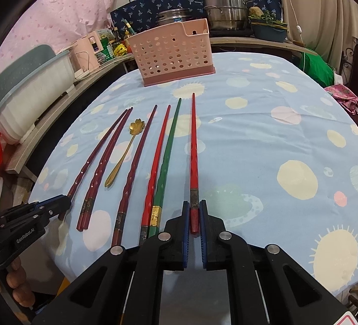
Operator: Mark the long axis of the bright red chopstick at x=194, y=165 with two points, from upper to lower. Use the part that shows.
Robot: x=193, y=93 and x=194, y=237
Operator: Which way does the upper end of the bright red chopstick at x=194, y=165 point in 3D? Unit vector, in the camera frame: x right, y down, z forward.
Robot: x=0.06, y=-0.74, z=0.67
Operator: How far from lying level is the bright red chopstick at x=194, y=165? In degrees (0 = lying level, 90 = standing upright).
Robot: 4 deg
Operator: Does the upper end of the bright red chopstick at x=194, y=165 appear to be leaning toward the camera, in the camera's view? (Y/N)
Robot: N
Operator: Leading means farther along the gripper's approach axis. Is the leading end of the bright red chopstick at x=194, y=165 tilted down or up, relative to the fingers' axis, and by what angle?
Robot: 35 deg up
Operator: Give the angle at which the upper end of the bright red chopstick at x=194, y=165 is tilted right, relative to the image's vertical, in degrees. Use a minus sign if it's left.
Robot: 0
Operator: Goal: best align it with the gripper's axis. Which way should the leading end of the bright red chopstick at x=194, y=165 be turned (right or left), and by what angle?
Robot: Turn it 1 deg right
